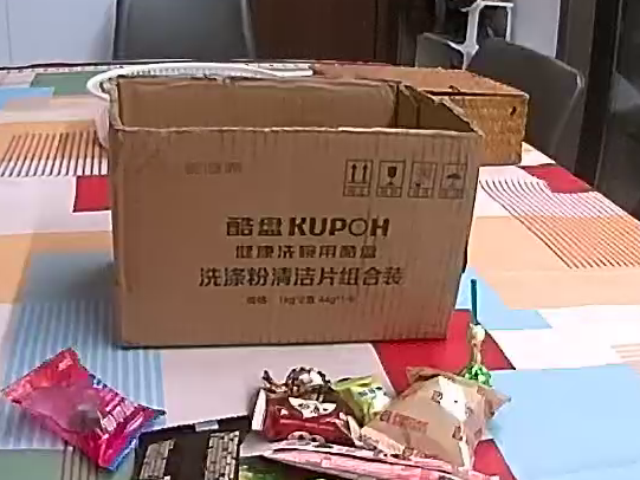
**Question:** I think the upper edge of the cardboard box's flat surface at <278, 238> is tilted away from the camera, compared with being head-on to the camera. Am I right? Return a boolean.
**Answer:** false

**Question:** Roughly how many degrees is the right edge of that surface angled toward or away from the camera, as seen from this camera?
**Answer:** 11° away

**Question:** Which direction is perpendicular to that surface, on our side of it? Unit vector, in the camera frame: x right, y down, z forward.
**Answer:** (0.23, 0.44, -0.87)

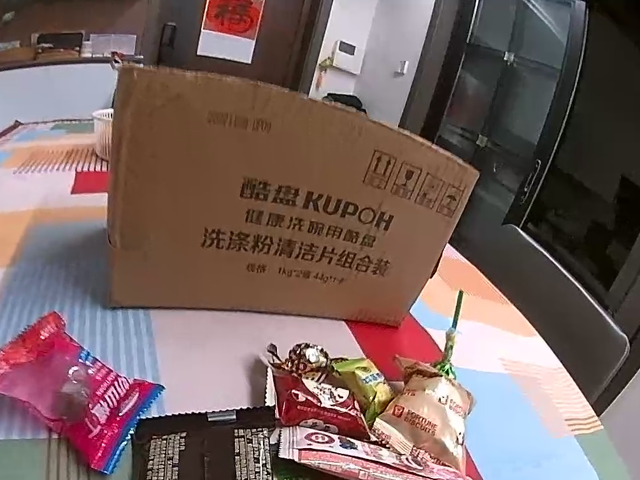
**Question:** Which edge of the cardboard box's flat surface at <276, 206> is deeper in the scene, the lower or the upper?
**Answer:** lower

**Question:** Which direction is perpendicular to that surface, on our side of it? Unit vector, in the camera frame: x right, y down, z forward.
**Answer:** (0.38, 0.46, -0.80)

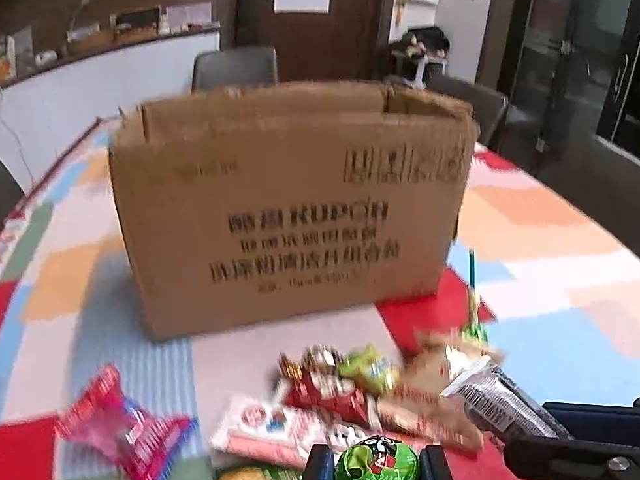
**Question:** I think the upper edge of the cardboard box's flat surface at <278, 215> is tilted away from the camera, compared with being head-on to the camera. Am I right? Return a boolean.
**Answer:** false

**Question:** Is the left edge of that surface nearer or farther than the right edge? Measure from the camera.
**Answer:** nearer

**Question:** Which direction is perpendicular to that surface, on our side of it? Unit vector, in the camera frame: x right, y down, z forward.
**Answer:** (0.25, 0.51, -0.82)

